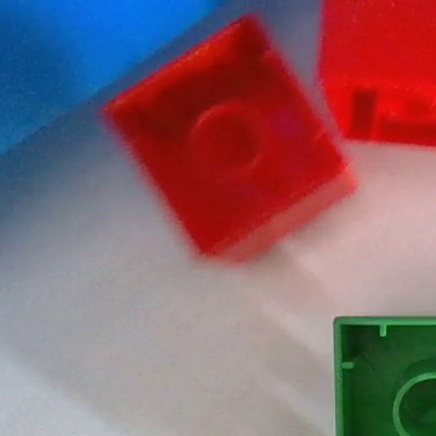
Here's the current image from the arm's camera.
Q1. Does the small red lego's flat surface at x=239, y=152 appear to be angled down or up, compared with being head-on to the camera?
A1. Up

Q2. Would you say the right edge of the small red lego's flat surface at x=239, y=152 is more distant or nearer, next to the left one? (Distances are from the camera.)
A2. Nearer

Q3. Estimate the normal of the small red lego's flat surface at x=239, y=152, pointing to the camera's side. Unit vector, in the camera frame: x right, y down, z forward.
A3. x=-0.35, y=-0.19, z=-0.92

